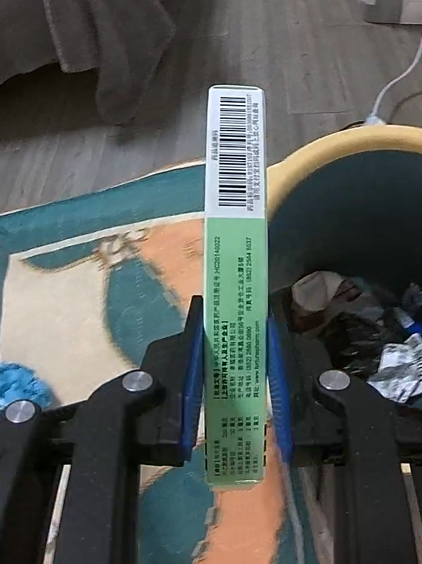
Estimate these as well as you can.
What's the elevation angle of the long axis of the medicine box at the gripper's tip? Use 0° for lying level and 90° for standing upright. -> 19°
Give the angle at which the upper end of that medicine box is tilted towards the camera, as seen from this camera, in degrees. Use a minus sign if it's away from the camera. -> -1
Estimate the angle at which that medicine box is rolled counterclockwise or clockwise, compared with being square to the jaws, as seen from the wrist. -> 1° counterclockwise
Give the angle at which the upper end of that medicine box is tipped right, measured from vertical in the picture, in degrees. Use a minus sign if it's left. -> -1
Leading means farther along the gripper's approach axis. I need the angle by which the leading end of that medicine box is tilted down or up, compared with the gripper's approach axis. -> 64° up
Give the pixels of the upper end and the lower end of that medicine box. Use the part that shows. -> (235, 85) and (239, 490)
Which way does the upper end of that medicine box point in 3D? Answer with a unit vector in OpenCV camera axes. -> (0.00, -1.00, 0.03)
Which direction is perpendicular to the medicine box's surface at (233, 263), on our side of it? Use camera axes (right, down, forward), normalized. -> (0.03, -0.02, -1.00)
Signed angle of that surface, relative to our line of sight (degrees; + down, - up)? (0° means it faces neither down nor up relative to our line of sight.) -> -4
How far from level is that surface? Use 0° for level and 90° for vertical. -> 23°
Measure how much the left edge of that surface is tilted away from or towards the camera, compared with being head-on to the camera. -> 5° towards
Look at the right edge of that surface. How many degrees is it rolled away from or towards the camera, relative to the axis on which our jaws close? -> 5° away
